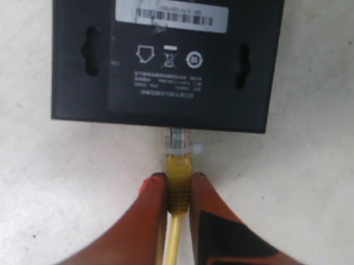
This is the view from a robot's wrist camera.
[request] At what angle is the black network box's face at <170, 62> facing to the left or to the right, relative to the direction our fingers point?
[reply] Right by 8°
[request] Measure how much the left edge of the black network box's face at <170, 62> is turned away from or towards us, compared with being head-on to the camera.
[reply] Towards by 6°
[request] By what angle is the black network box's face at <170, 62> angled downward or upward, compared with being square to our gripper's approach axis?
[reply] Up by 9°
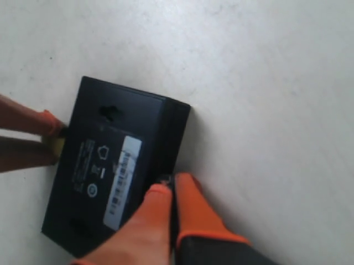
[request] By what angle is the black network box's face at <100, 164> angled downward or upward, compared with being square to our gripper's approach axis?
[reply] Up by 25°
